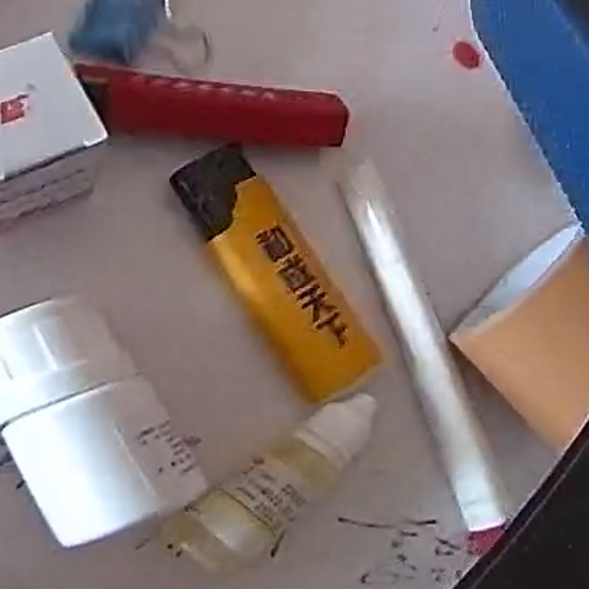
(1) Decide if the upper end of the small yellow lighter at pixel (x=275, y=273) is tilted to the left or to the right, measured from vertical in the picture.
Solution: left
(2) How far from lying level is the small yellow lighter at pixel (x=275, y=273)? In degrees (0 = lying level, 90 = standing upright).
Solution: 1 deg
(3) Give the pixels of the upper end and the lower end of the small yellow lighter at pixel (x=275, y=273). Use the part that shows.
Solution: (x=199, y=156) and (x=354, y=385)
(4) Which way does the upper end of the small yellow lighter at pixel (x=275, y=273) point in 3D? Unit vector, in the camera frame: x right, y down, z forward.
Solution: x=-0.54, y=-0.84, z=-0.02
